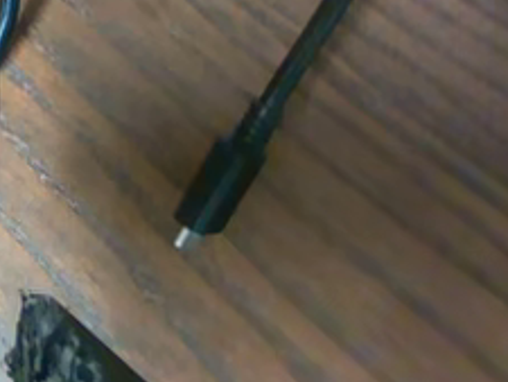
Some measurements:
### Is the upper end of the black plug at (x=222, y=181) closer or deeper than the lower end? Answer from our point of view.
deeper

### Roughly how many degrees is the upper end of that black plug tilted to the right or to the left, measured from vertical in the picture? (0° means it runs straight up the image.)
32 degrees right

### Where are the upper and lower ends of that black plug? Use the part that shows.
(x=266, y=111) and (x=179, y=248)

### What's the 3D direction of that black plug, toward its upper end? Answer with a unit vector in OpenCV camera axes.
[0.49, -0.85, 0.19]

